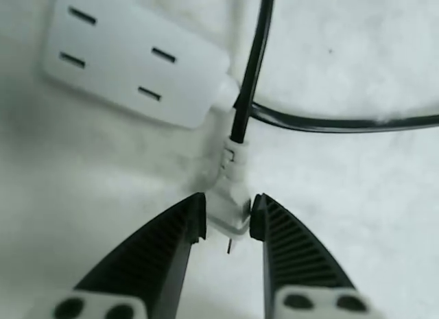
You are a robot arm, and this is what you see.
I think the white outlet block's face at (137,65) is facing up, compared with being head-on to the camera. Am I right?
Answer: nope
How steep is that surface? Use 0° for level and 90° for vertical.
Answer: 2°
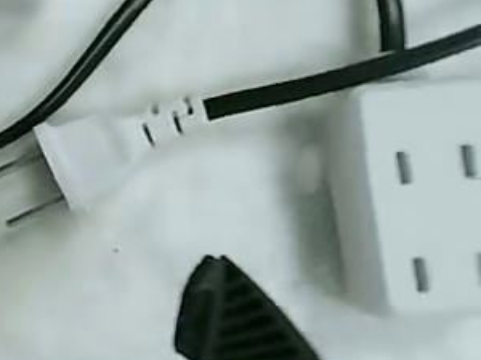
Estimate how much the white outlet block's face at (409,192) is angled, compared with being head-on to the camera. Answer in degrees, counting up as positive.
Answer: 4
